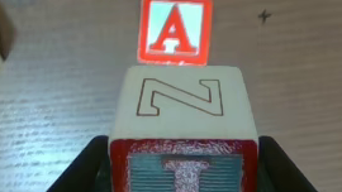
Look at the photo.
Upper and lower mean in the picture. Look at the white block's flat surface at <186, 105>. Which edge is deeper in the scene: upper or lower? Upper
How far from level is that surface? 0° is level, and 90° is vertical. 74 degrees
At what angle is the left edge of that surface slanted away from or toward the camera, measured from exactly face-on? Toward by 4 degrees
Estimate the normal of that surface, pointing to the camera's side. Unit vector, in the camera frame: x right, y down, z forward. x=0.02, y=-0.84, z=-0.54
